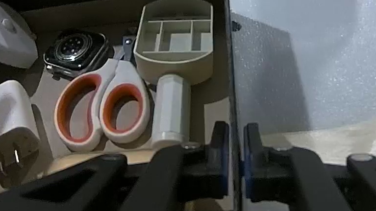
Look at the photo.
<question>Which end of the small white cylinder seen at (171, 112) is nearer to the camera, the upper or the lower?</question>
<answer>The lower end.</answer>
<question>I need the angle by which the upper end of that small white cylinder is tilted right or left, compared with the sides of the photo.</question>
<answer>Right by 5 degrees.</answer>
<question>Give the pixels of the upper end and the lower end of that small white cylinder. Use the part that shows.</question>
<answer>(175, 74) and (168, 150)</answer>
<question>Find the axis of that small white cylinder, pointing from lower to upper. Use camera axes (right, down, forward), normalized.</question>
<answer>[0.05, -0.81, 0.58]</answer>
